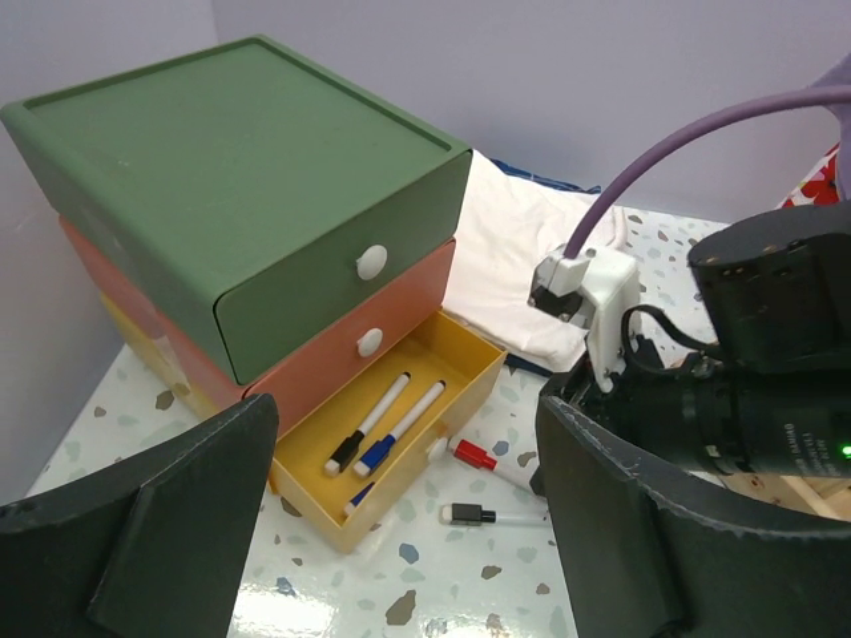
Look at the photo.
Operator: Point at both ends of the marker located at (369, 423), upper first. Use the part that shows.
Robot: (408, 373) and (327, 474)
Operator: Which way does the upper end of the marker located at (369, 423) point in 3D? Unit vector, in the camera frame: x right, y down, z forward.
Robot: [0.49, -0.57, 0.66]
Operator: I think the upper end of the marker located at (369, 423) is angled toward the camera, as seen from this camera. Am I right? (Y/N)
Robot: N
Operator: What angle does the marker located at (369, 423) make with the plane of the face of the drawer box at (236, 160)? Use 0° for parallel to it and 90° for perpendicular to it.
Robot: 4°
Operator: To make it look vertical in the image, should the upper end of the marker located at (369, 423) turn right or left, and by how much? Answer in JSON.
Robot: {"turn": "left", "degrees": 39}
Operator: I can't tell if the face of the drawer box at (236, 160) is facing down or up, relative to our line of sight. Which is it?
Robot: up
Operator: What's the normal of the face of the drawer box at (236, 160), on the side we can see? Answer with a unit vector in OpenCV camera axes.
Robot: [0.11, -0.65, -0.76]
